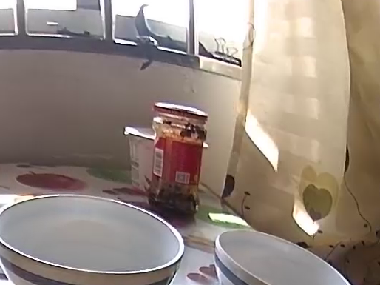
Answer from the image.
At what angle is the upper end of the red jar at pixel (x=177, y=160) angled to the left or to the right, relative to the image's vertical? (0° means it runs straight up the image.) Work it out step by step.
Ends: upper (x=184, y=105); lower (x=169, y=215)
Result: right by 8°

